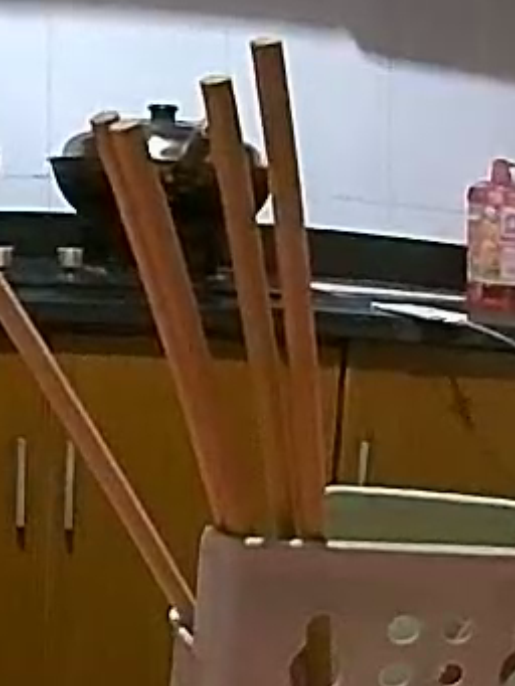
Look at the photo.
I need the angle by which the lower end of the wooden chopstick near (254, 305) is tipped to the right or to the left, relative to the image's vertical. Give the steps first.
Ends: lower (284, 537); upper (215, 76)
Result: right by 9°
